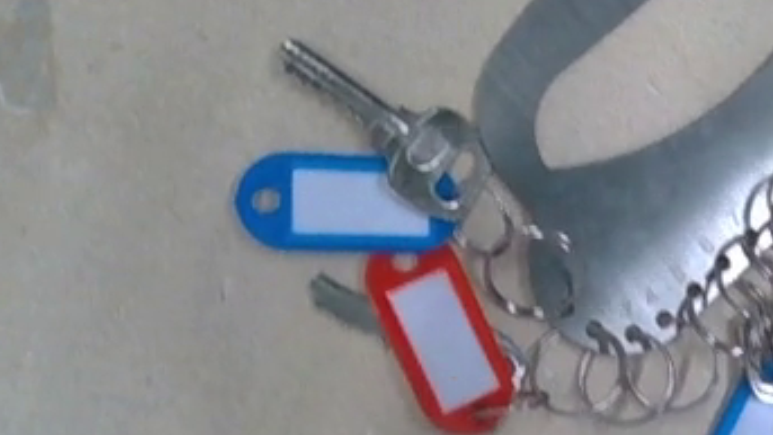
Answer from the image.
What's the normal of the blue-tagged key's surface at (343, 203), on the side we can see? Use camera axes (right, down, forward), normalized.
[0.08, -0.21, -0.97]
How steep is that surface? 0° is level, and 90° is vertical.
7°
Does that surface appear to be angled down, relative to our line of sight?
nope
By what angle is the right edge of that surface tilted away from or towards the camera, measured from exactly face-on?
2° away
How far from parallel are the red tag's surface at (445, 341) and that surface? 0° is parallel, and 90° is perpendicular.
5°
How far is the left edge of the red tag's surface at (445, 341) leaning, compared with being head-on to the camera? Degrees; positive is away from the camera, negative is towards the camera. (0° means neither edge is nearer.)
-5
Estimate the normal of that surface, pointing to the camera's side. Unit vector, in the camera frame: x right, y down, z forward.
[0.03, -0.14, -0.99]
